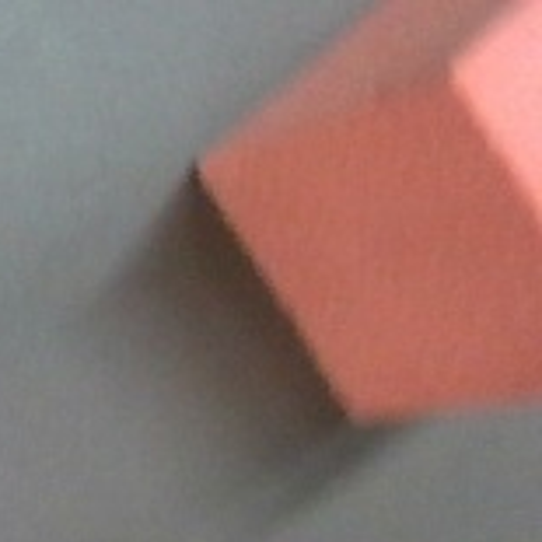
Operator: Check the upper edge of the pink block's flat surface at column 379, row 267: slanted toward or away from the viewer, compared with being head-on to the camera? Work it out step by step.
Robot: Normal (right, down, forward): [-0.68, 0.55, -0.48]
Result: toward the viewer
